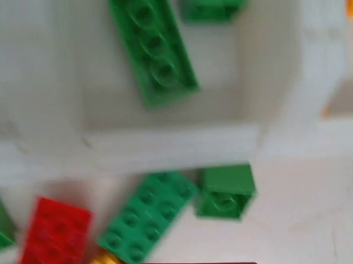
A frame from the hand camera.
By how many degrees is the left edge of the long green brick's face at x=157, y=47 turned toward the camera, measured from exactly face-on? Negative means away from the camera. 3
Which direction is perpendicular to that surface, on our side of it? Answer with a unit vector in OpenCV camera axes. (0.10, 0.01, -0.99)
